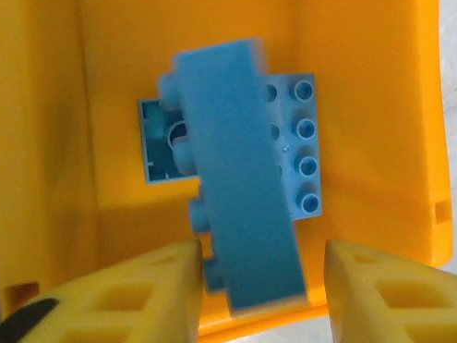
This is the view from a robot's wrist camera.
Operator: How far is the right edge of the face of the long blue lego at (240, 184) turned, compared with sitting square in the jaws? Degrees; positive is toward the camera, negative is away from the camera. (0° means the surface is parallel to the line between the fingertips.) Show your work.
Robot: Normal (right, down, forward): x=-0.07, y=0.16, z=-0.98
Line between the fingertips: x=1.00, y=0.00, z=-0.09
Result: -1
